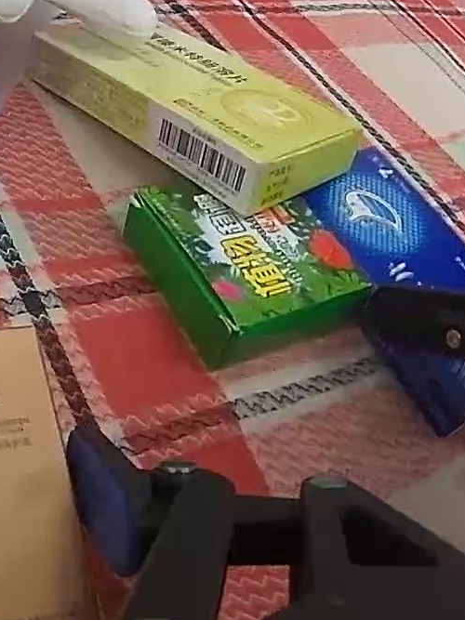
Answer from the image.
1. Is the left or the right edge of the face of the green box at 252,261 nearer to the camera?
Left
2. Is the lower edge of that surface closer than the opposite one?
Yes
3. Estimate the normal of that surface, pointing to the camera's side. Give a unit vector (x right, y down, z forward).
x=0.36, y=-0.65, z=-0.67
